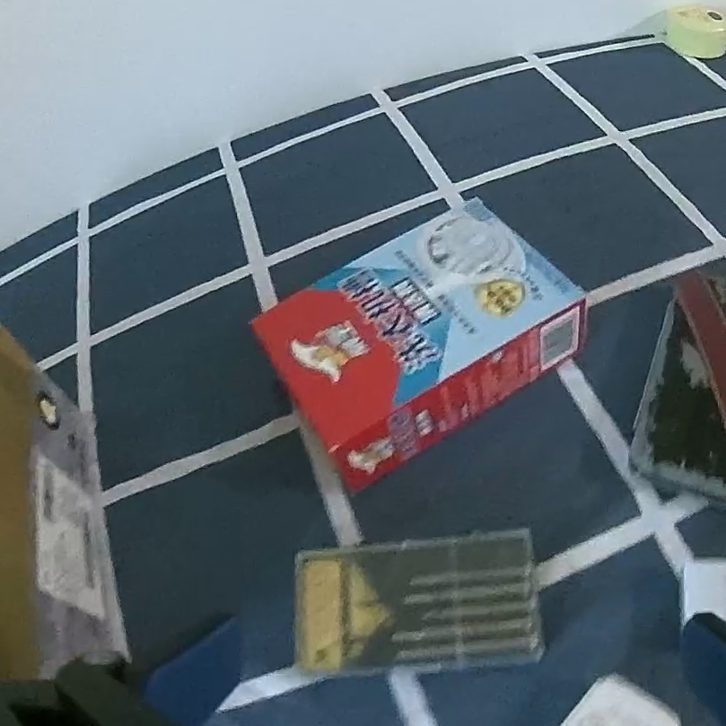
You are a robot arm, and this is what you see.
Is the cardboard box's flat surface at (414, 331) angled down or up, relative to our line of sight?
up
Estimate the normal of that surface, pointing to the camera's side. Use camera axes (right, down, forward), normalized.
x=-0.22, y=-0.58, z=-0.79
